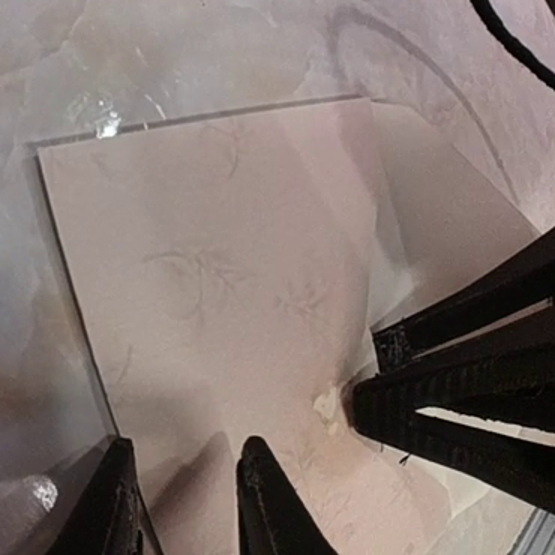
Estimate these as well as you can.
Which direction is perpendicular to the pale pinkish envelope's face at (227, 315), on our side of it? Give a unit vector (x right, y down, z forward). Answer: x=0.69, y=-0.06, z=-0.72
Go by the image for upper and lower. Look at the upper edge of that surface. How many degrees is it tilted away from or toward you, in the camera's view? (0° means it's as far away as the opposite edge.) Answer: 0 deg
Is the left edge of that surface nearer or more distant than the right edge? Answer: Nearer
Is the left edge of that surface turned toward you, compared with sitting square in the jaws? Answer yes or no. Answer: Yes
